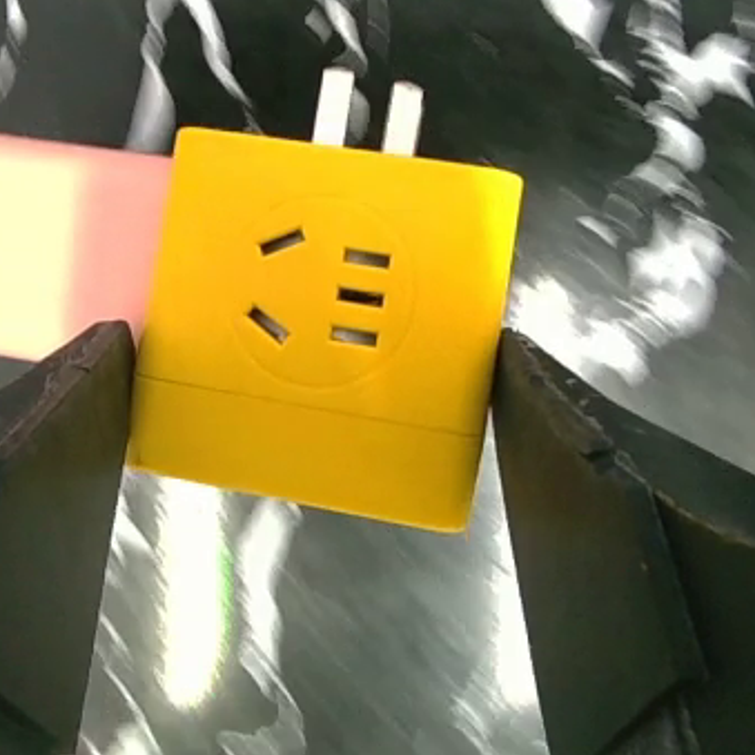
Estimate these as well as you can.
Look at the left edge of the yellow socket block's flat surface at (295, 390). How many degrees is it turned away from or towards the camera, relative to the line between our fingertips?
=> 6° away
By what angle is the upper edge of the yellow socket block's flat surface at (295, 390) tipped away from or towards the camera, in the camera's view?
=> 7° towards
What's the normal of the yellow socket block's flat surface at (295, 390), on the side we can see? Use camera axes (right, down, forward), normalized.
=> [-0.04, 0.10, -0.99]
